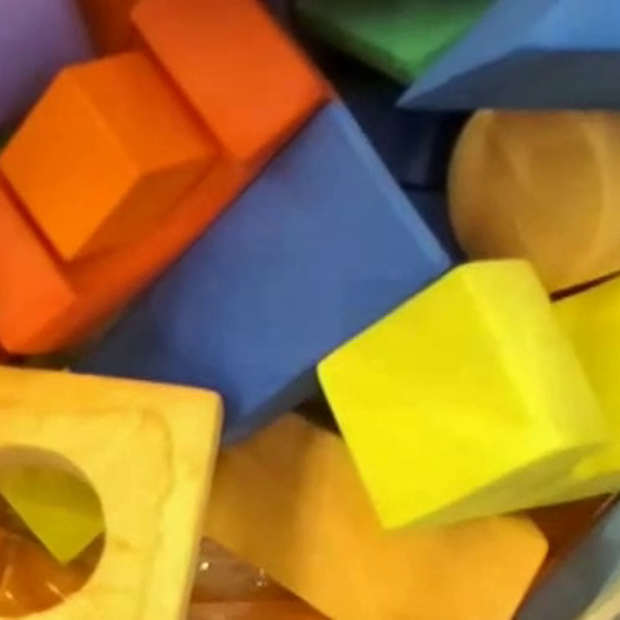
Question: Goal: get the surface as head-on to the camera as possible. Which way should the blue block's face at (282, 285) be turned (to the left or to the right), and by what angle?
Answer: Turn it 37° right

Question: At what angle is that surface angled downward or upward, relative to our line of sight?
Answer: 18° down

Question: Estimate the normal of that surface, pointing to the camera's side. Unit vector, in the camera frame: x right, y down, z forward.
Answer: (-0.57, 0.27, -0.78)

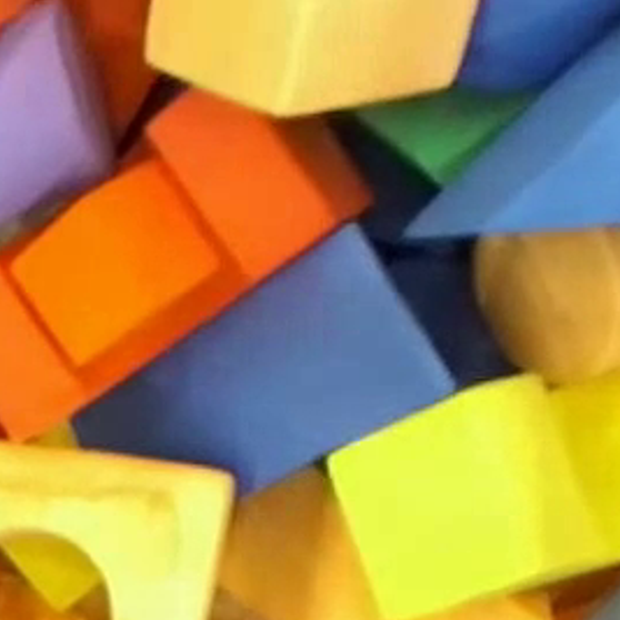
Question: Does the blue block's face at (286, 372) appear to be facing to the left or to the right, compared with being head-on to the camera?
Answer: Left

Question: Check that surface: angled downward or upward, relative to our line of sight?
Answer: Down

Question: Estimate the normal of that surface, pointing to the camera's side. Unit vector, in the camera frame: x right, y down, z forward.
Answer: (-0.58, 0.38, -0.72)

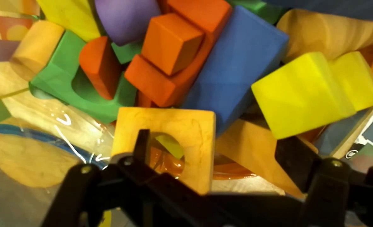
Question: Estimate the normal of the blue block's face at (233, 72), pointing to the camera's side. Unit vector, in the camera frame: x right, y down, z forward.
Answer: (-0.59, 0.39, -0.71)

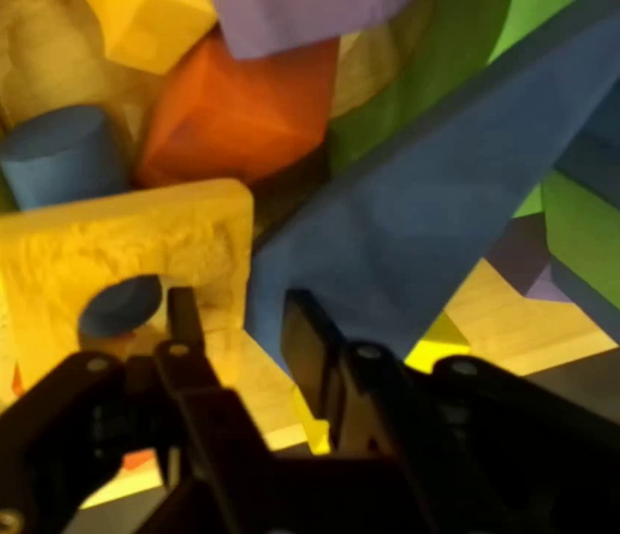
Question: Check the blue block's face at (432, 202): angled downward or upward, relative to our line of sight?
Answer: Down

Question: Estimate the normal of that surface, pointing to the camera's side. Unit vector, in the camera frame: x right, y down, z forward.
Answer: (-0.03, 0.57, -0.82)

